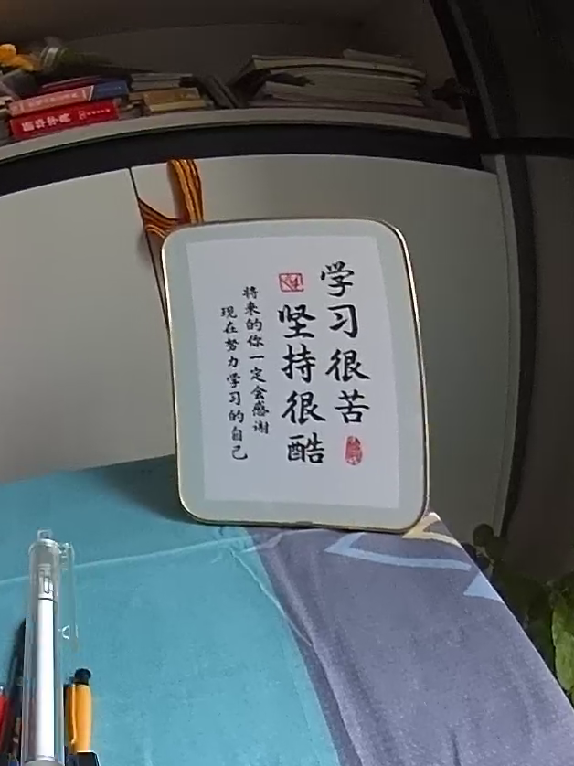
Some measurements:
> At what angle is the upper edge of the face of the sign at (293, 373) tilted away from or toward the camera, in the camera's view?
10° away
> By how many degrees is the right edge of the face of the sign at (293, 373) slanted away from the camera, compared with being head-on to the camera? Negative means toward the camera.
-2
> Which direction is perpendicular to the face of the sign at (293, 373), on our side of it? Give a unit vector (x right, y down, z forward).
[-0.05, -0.15, -0.99]
